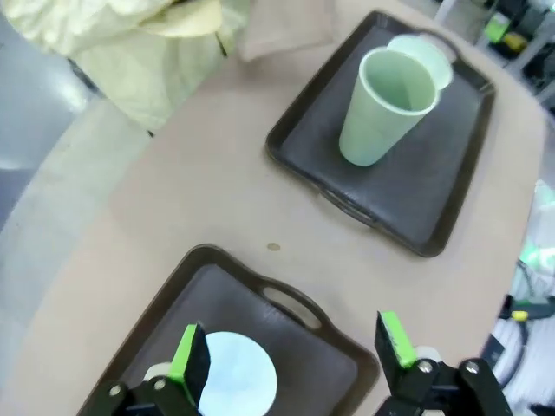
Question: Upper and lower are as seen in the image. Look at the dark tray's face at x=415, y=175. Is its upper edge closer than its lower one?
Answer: no

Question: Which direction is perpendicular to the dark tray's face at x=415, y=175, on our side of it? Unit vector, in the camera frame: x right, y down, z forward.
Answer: [0.04, -0.24, -0.97]

